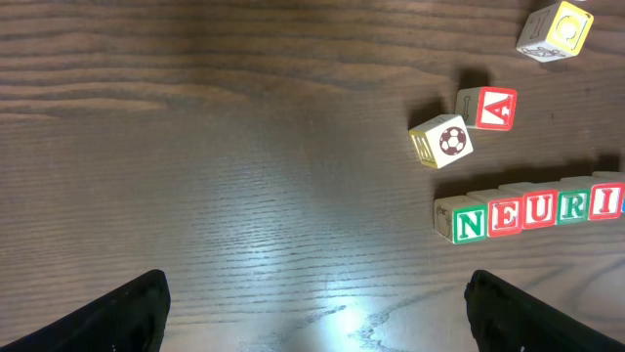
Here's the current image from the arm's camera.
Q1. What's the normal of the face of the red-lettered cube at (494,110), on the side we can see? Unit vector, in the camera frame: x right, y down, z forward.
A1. (0.09, 0.18, -0.98)

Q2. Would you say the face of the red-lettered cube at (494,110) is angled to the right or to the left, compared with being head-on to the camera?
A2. to the right

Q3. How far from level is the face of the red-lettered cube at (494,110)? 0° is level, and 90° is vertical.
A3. 1°

